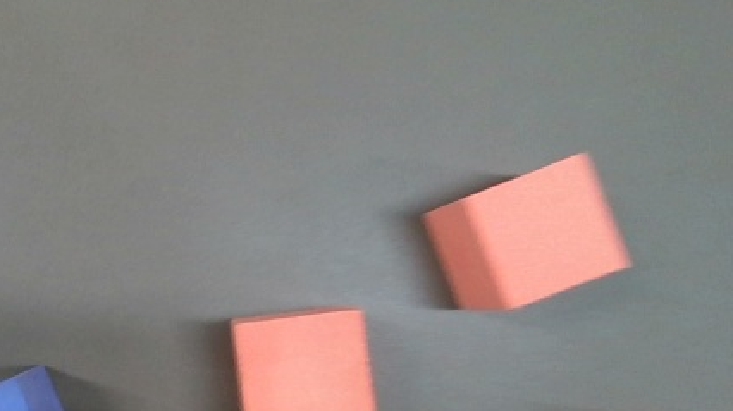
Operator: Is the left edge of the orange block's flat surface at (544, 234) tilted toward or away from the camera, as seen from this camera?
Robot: Toward the camera.
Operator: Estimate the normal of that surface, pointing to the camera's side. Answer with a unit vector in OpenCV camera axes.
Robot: [0.20, -0.14, -0.97]
